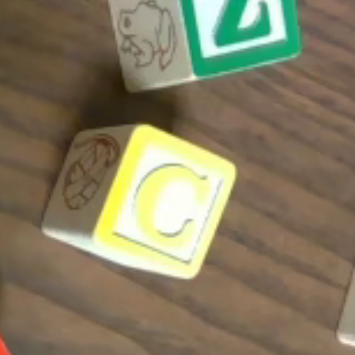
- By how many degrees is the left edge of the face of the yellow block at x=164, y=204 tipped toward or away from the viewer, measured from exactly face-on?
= 32° toward.
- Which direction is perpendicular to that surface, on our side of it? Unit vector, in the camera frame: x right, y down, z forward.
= [0.54, 0.02, -0.84]
